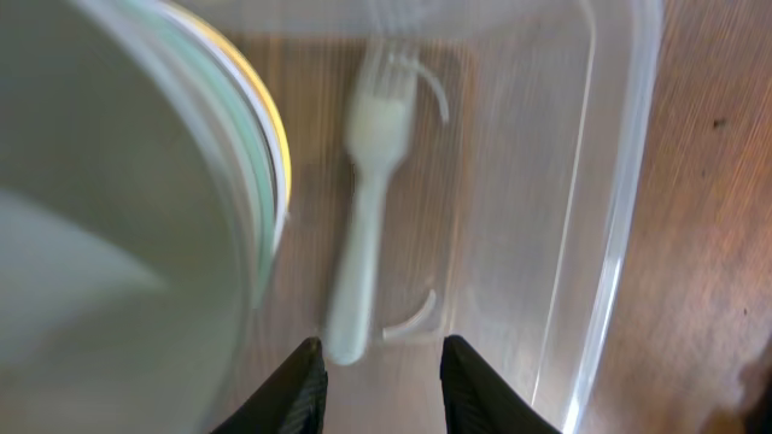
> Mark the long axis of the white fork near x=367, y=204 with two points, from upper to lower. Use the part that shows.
x=391, y=40 and x=344, y=365
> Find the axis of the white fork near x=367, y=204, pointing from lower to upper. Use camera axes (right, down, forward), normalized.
x=0.15, y=-0.93, z=-0.33
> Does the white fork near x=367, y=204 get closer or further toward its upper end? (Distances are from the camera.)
closer
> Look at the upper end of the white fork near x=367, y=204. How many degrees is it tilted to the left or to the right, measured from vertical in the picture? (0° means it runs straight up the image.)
to the right by 8 degrees
